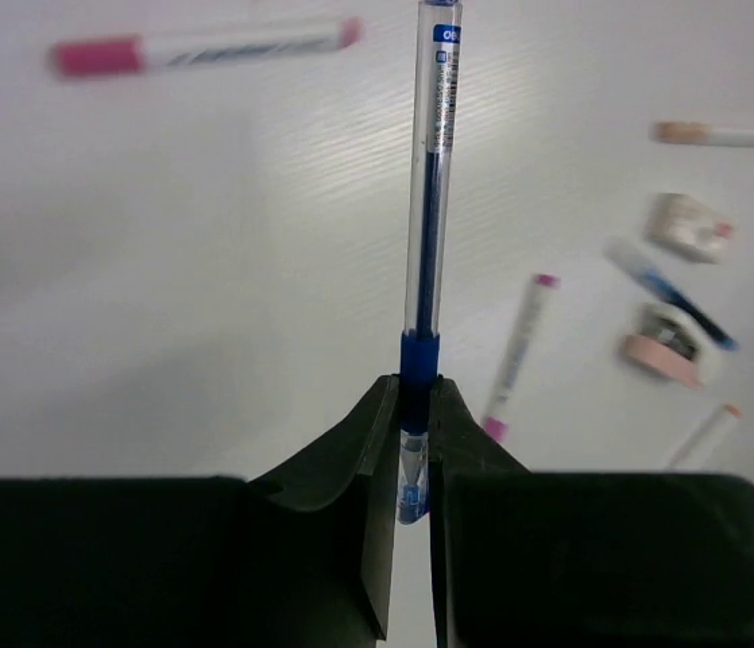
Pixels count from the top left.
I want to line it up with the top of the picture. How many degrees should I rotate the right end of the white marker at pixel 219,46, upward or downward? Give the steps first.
Ends: right 361,30; left 55,63
Result: Turn it 6 degrees down
